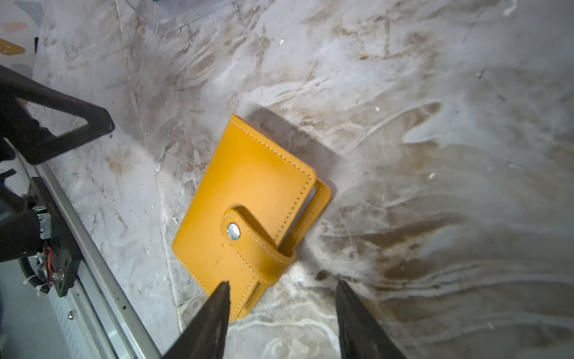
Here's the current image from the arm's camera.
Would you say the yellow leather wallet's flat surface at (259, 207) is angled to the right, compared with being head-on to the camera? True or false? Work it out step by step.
Normal (right, down, forward): (-0.43, 0.02, -0.90)
Result: False
